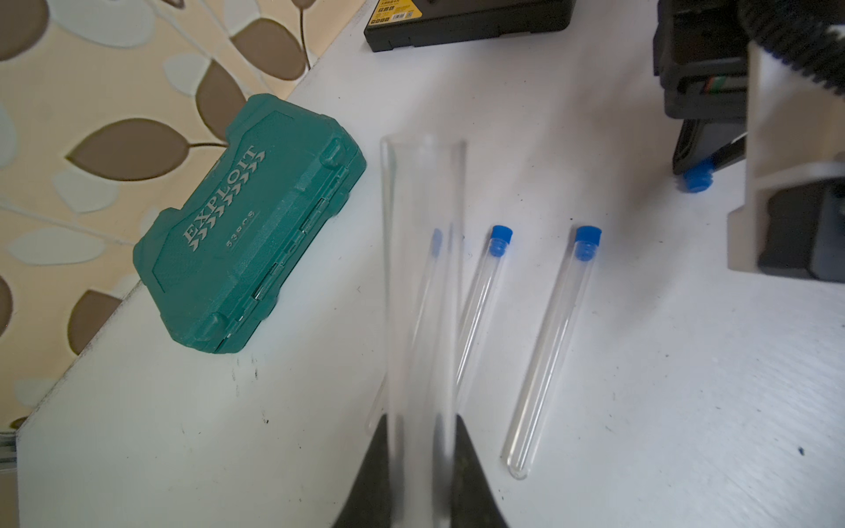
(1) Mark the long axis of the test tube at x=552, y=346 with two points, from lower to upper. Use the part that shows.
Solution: x=511, y=475 and x=589, y=225
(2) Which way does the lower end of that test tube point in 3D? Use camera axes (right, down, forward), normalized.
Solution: (-0.40, 0.89, -0.20)
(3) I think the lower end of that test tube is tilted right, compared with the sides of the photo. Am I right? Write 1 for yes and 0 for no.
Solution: 0
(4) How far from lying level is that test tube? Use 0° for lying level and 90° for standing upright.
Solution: 0°
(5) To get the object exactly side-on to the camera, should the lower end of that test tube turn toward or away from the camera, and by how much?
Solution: turn it 9° away from the camera
